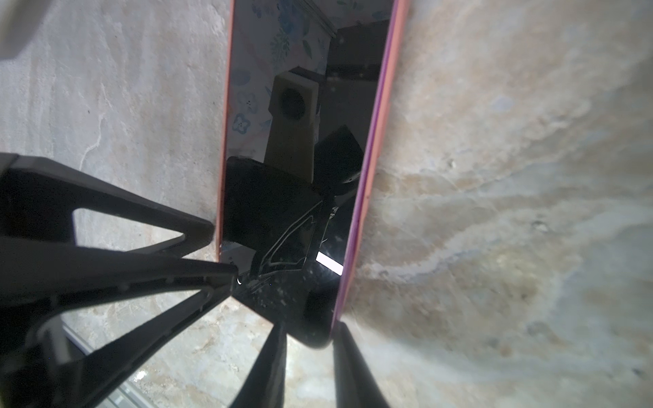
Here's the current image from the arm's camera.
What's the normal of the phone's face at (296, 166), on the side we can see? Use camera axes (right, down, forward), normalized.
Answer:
x=-0.28, y=0.13, z=-0.95
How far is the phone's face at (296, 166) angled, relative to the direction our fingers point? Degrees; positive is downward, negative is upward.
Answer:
-19
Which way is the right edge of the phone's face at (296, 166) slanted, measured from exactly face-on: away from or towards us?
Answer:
Towards us.
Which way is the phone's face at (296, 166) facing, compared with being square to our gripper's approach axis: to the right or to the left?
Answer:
To the left.
